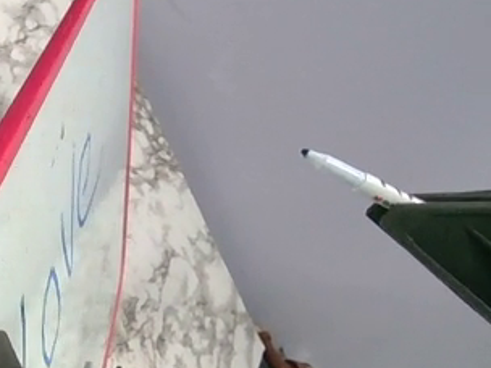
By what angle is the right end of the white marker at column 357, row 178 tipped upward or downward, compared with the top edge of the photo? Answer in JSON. {"direction": "down", "degrees": 27}
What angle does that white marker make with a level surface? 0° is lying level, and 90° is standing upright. 33°
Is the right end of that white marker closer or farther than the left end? Farther
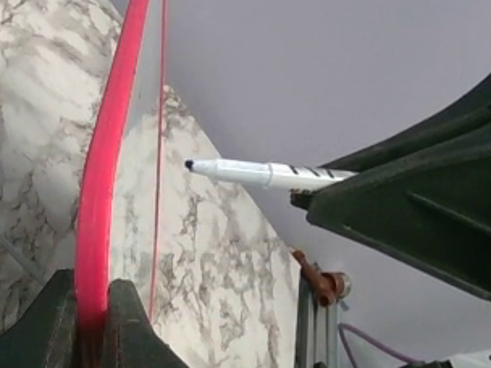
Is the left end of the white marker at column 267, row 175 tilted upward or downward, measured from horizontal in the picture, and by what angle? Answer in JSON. {"direction": "up", "degrees": 5}
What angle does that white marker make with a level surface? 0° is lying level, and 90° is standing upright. 41°
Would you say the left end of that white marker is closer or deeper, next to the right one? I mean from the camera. Closer
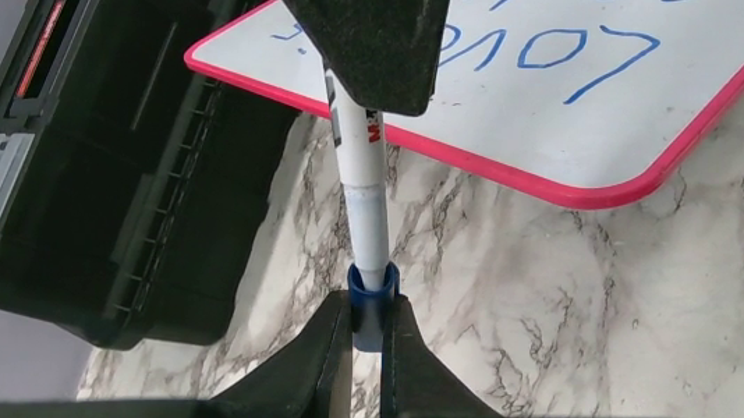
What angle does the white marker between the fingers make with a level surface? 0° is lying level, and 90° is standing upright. 51°
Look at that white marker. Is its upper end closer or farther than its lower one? Closer
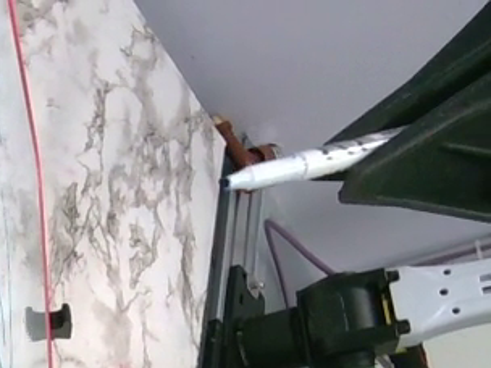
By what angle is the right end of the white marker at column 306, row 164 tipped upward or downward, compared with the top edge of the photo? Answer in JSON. {"direction": "up", "degrees": 15}
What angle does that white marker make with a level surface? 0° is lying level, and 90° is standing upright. 37°
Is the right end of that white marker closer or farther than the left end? Farther
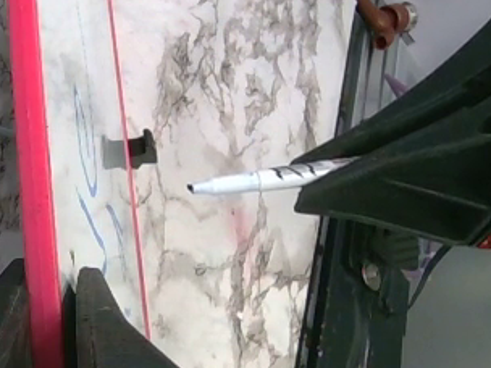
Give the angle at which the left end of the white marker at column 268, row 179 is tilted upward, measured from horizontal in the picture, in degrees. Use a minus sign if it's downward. -9
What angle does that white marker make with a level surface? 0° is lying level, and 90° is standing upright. 41°
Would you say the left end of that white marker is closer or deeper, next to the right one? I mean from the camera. Closer
